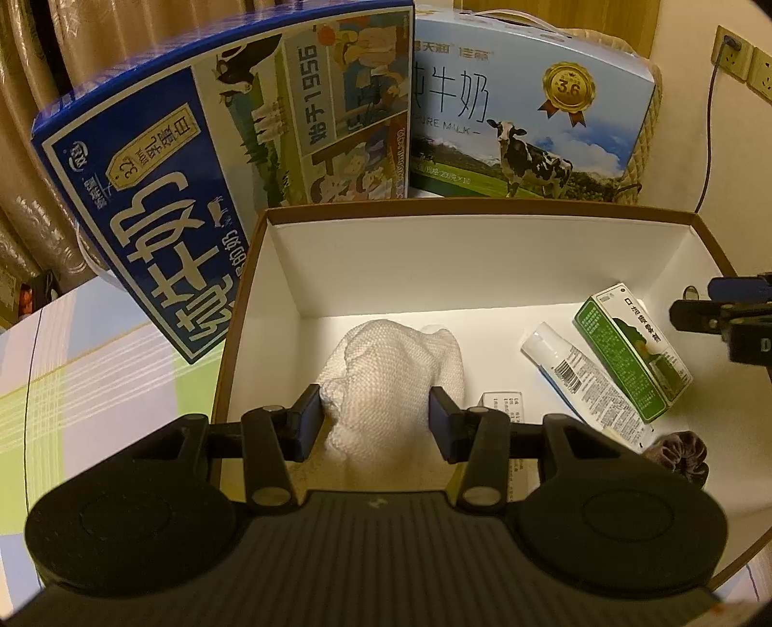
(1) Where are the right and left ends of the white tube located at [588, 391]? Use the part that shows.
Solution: [643, 448] and [530, 335]
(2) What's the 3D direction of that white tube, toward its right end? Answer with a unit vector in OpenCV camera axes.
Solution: (0.70, 0.66, -0.27)
